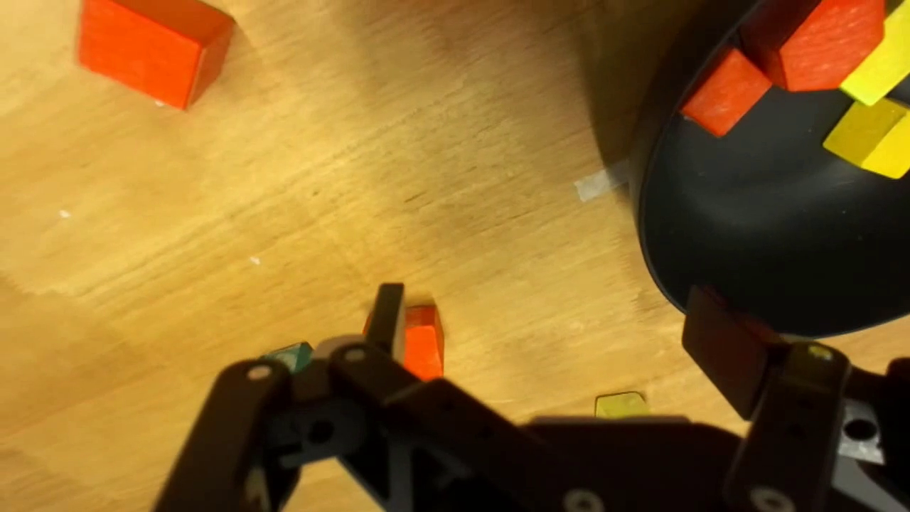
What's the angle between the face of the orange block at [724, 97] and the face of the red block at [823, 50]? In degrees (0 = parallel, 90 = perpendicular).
3°

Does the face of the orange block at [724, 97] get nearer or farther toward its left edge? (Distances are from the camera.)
nearer

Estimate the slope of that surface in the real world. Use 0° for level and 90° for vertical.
8°

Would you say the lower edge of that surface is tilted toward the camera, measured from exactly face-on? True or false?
false

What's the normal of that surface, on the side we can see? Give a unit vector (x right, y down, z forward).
[0.10, 0.70, -0.71]

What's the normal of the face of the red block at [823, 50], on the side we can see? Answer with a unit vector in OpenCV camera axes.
[0.05, 0.69, -0.72]

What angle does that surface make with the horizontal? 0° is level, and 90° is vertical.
7°

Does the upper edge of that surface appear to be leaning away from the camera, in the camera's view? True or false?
false

